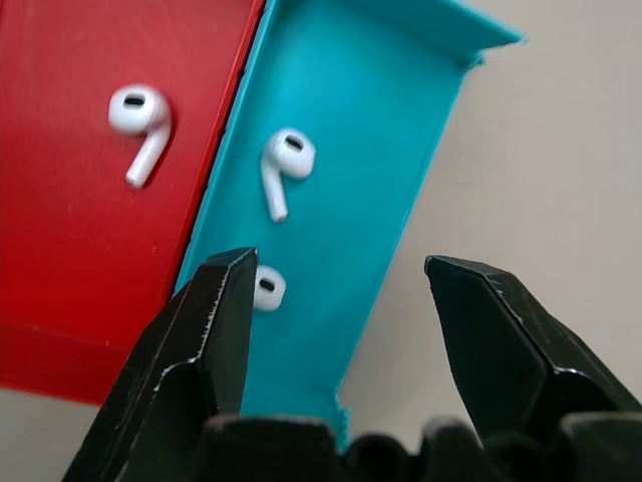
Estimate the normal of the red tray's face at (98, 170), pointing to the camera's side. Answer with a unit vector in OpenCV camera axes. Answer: x=0.18, y=0.19, z=-0.96
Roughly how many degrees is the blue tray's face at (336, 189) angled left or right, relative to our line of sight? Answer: 13 deg right
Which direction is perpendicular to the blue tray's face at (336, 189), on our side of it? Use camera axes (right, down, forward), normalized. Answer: x=0.19, y=0.20, z=-0.96
